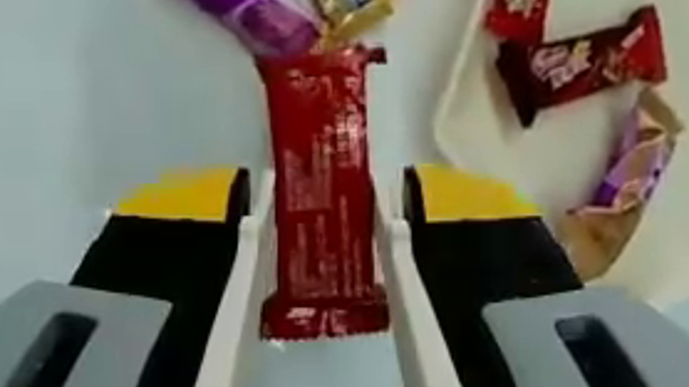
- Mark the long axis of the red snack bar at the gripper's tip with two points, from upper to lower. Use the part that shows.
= (317, 46) and (332, 338)
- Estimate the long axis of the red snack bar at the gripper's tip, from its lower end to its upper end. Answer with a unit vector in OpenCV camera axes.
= (-0.06, -0.99, 0.15)
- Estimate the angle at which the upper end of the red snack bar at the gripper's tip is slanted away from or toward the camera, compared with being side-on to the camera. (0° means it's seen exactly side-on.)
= 10° away from the camera
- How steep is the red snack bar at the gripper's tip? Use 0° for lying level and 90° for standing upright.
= 11°
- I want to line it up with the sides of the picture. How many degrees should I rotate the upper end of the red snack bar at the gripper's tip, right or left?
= turn it 3° right
